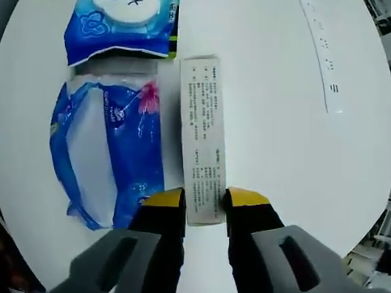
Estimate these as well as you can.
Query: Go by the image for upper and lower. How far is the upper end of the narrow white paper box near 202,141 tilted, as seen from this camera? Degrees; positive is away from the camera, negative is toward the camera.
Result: -5
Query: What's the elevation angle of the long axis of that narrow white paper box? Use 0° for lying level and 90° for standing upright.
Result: 1 deg
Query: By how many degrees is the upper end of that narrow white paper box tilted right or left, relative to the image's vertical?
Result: 2 deg left
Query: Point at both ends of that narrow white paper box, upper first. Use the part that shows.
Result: 199,56 and 206,225
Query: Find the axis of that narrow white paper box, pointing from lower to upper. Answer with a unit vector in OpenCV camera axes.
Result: x=-0.04, y=-0.99, z=-0.09
